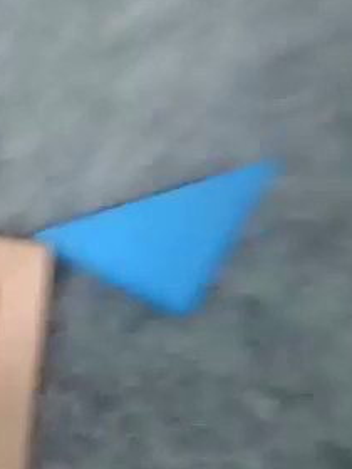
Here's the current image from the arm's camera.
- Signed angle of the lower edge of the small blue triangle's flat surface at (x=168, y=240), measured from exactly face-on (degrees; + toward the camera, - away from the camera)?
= 7
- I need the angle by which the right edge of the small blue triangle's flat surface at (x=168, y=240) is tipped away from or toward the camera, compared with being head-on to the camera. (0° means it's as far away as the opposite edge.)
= away by 17°
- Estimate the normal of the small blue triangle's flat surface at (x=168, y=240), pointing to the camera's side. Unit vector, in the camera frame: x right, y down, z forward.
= (0.30, -0.13, -0.95)
